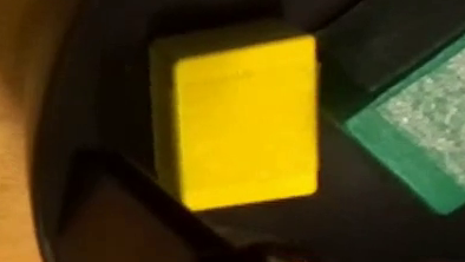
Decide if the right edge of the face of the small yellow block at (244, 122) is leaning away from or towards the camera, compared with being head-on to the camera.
Away.
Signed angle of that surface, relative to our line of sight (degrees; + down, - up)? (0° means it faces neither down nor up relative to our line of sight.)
25
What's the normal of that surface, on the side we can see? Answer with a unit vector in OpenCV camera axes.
(0.34, 0.40, -0.85)
